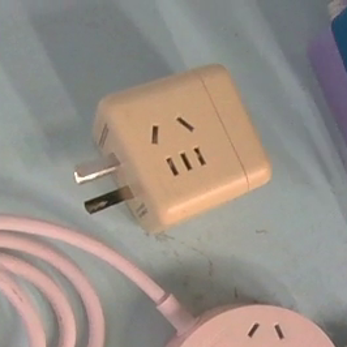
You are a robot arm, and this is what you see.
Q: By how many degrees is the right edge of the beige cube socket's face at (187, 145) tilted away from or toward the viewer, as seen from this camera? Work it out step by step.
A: Normal (right, down, forward): (0.18, -0.18, -0.97)
Result: away by 12 degrees
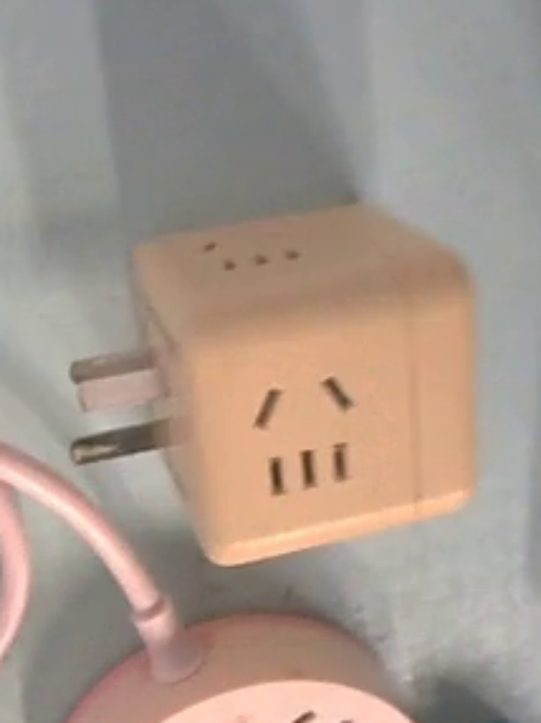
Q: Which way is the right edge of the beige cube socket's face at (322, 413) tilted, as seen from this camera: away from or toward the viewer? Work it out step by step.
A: Normal (right, down, forward): (0.28, 0.35, -0.90)
Result: away
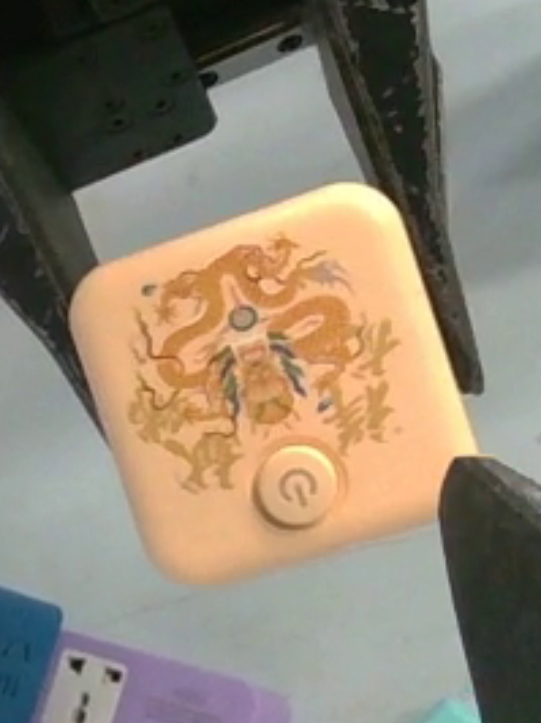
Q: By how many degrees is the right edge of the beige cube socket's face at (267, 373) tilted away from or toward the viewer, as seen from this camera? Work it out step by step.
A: Normal (right, down, forward): (-0.05, 0.05, -1.00)
Result: toward by 3 degrees
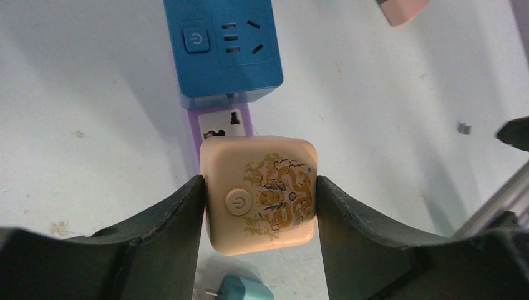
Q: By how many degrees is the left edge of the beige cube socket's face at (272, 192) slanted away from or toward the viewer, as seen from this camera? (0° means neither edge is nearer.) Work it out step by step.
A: Normal (right, down, forward): (0.25, 0.04, -0.97)
Result: toward by 16 degrees
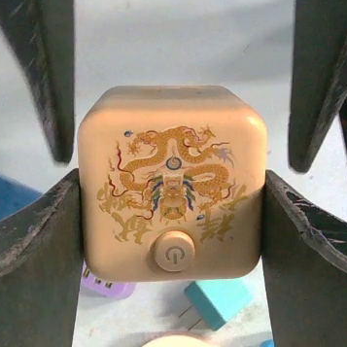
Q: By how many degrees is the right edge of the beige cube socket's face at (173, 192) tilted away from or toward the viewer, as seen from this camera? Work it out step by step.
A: Normal (right, down, forward): (0.04, 0.31, -0.95)
Result: away by 3 degrees
